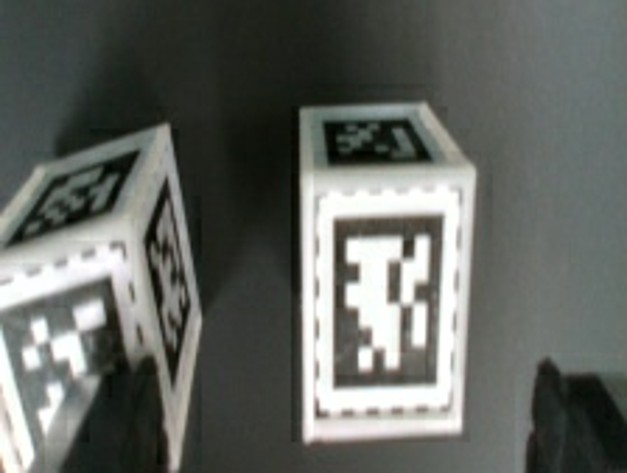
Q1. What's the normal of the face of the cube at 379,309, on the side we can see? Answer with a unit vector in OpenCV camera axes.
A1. (0.04, 0.37, -0.93)

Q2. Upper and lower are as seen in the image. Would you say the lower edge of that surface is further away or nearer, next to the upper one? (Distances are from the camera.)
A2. Further away

